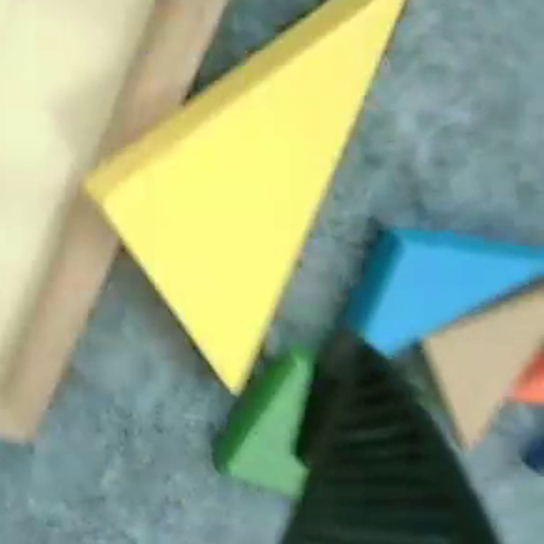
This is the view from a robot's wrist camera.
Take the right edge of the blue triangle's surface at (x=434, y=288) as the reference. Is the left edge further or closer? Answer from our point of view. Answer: closer
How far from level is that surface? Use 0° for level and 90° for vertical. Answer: 1°
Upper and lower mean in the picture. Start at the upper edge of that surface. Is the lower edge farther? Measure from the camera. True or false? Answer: true
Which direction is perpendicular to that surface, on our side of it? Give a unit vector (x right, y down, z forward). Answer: [0.31, 0.52, -0.79]
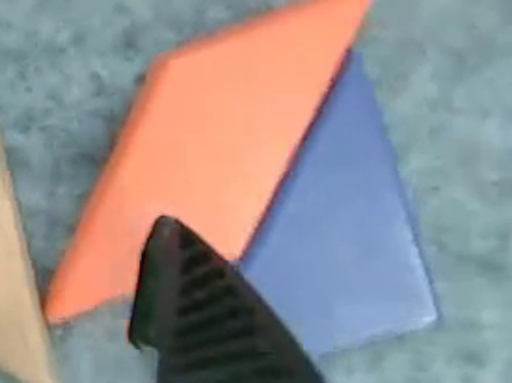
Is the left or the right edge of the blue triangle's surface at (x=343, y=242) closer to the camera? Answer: the left edge
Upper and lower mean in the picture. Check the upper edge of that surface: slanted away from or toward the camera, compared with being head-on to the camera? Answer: toward the camera
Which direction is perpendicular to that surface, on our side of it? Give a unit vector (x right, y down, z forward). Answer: [0.23, 0.29, -0.93]
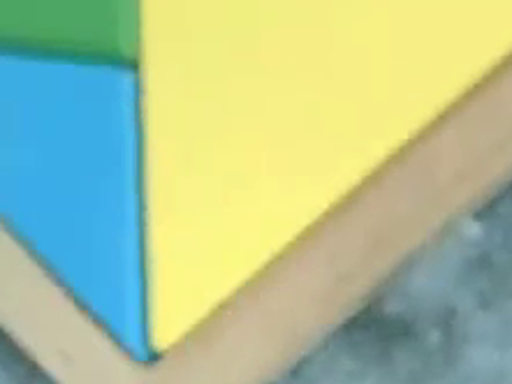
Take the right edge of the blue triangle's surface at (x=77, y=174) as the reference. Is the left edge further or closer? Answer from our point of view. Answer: further
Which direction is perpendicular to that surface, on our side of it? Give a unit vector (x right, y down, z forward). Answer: [-0.38, 0.09, -0.92]
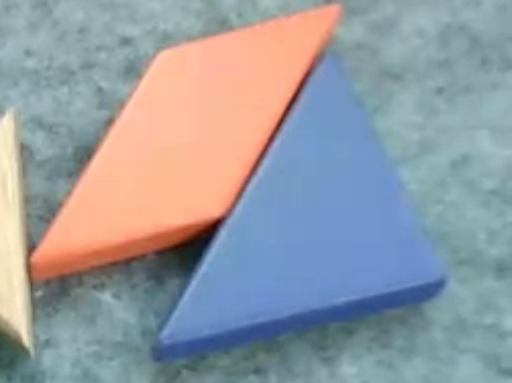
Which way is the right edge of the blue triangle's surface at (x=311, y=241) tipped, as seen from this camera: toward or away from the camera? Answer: away from the camera
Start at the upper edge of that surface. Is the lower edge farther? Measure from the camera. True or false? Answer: false
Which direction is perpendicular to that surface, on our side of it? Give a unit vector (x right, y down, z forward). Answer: [0.13, -0.45, -0.88]
